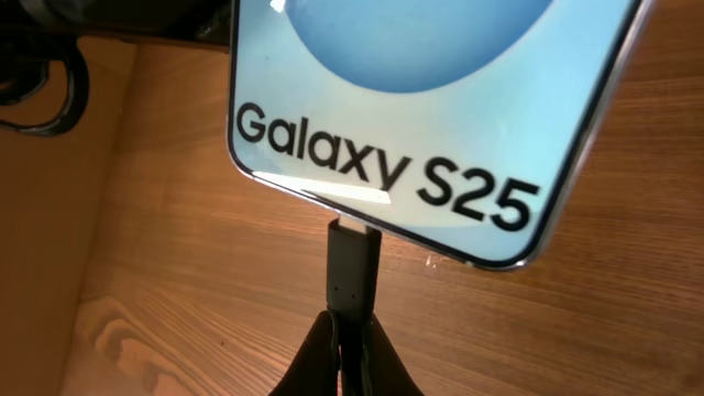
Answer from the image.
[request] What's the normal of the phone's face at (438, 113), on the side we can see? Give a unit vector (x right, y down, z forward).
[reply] [-0.44, 0.18, -0.88]
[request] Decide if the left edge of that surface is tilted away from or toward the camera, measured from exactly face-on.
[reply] away
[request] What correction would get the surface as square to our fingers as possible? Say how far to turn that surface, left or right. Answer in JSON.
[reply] {"turn": "right", "degrees": 27}
